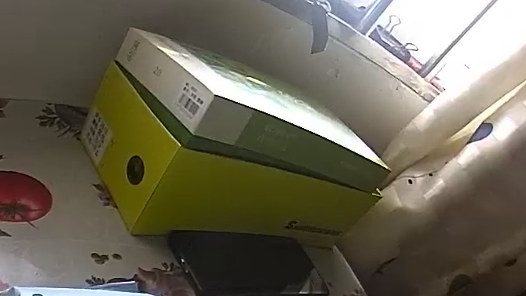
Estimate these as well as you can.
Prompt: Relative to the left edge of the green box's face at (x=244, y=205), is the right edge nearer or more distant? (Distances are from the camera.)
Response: more distant

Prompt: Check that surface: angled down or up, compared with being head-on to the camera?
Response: down

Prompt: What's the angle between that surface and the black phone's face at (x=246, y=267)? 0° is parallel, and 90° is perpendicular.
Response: 90 deg

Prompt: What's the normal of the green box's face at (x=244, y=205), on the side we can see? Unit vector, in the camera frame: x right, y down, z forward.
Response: (0.46, 0.64, -0.61)

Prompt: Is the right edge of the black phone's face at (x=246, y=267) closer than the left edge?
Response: no

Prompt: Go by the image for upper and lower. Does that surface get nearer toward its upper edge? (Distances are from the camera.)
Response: no

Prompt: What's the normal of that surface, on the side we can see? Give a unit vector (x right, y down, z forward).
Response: (0.53, -0.76, -0.38)

